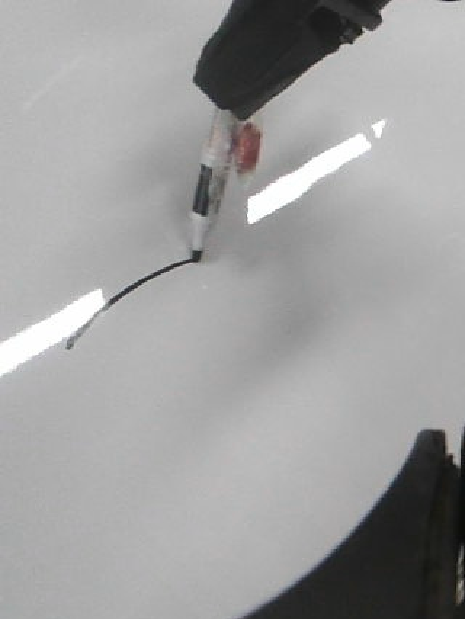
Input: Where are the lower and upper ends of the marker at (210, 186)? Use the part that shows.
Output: (194, 260) and (227, 111)
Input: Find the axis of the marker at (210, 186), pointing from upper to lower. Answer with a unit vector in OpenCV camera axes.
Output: (-0.21, 0.82, 0.53)
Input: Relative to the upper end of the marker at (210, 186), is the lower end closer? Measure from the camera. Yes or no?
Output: No
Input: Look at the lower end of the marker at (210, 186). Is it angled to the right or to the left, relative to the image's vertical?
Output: To the left
